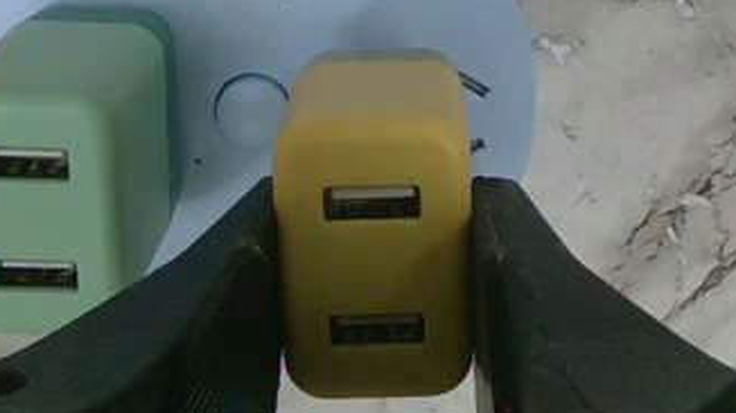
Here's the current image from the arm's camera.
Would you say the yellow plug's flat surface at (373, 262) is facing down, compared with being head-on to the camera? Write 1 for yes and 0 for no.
1

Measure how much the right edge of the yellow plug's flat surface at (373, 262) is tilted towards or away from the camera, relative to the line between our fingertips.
towards by 1°

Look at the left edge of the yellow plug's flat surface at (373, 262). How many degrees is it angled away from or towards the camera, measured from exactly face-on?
away by 4°

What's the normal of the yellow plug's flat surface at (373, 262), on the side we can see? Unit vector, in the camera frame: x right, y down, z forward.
x=-0.07, y=0.33, z=-0.94

